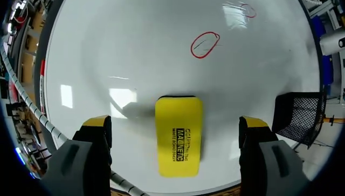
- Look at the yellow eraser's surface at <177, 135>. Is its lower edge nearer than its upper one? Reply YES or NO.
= NO
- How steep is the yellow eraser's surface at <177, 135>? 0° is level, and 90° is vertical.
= 2°
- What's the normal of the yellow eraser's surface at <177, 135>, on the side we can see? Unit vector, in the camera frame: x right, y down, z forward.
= [-0.01, 0.10, -1.00]
